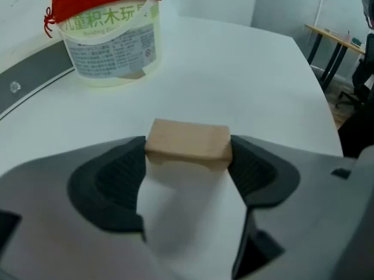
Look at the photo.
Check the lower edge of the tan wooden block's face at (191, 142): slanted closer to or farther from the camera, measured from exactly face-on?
Closer to the camera
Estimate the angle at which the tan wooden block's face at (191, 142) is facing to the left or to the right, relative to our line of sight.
3° to the right
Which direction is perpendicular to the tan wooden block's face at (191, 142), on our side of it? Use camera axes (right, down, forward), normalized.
[0.03, -0.44, -0.90]
